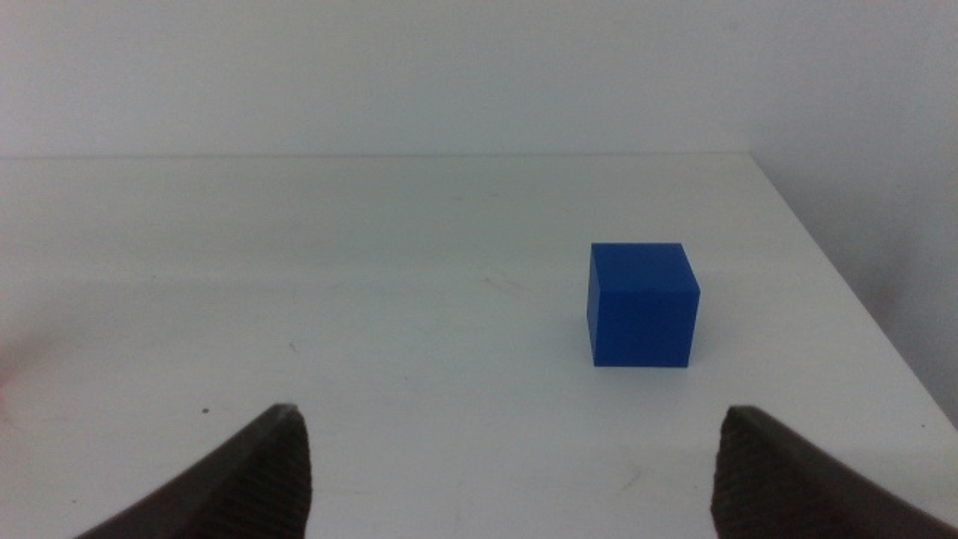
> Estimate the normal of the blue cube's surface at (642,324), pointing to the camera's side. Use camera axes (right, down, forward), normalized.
[-0.06, 0.56, -0.83]
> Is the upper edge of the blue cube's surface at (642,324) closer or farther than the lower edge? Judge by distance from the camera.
Closer
